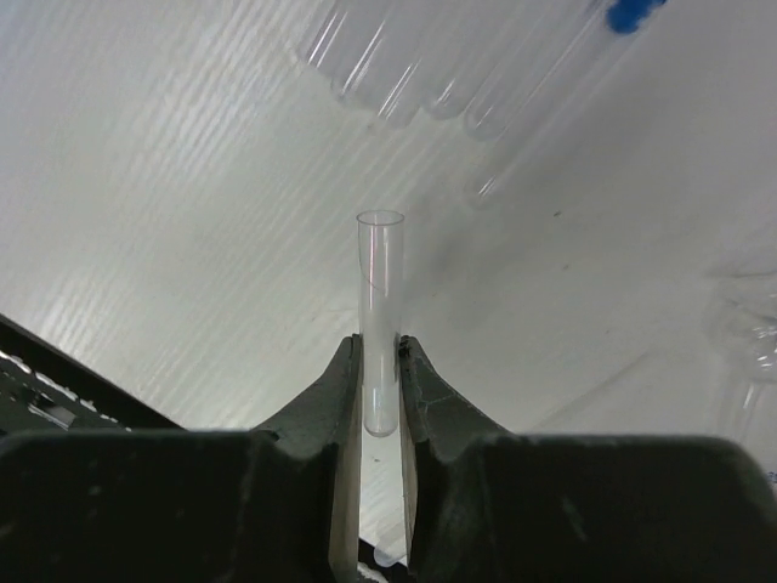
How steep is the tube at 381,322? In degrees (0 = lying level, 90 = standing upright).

15°

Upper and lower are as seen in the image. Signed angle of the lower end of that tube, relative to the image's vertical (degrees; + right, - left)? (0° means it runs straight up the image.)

1

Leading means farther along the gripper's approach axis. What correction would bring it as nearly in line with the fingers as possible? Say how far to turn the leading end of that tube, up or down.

turn it 48° down

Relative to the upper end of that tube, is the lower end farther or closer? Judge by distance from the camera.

farther

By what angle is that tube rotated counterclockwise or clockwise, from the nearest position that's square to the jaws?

1° counterclockwise

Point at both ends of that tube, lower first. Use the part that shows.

383,436 and 379,210

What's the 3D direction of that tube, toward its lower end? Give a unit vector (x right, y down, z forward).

(0.02, 0.99, 0.16)

